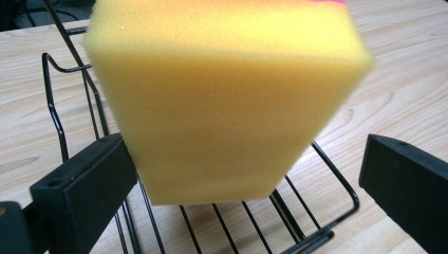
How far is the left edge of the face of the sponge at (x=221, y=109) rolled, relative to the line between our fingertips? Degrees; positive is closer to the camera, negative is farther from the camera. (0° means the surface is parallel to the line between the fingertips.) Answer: 1
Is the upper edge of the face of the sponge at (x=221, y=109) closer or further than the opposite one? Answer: Closer
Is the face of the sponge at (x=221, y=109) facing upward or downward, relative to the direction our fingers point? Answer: Down
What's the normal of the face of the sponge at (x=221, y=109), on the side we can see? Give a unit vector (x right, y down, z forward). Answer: x=0.01, y=0.82, z=-0.58
